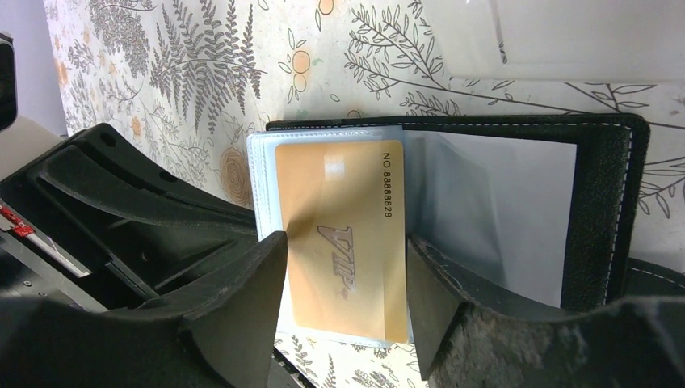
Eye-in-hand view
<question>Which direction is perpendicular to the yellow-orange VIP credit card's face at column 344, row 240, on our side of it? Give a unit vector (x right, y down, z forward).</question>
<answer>[-0.35, 0.22, -0.91]</answer>
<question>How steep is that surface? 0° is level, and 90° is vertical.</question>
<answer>21 degrees</answer>
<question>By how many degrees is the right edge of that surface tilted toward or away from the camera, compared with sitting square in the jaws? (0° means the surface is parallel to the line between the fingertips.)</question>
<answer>toward by 19 degrees</answer>
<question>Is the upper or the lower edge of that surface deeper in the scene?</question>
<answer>lower</answer>
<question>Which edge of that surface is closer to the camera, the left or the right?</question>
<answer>right</answer>
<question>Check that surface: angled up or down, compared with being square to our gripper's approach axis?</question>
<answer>up</answer>
